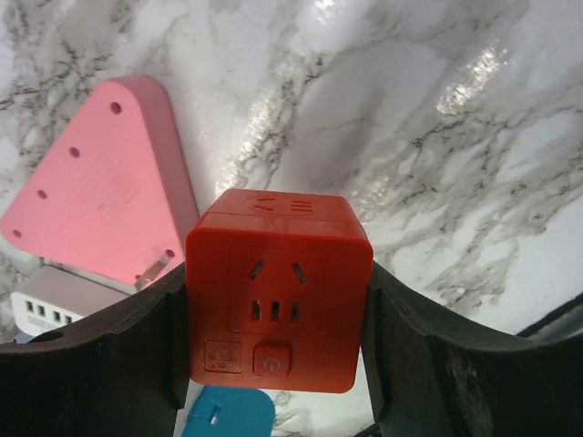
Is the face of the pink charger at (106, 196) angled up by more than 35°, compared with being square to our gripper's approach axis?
no

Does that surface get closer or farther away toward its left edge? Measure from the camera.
farther away

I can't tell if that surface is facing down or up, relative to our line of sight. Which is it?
down

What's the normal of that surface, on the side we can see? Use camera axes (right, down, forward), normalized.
x=-0.18, y=0.46, z=-0.87

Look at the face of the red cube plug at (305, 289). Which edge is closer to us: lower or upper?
the upper edge

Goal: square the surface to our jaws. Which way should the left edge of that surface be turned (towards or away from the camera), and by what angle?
0°

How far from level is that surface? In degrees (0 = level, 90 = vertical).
17°

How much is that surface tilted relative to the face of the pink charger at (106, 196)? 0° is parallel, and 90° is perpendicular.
17°

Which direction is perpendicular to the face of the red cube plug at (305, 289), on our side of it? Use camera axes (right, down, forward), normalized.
x=-0.01, y=0.23, z=-0.97

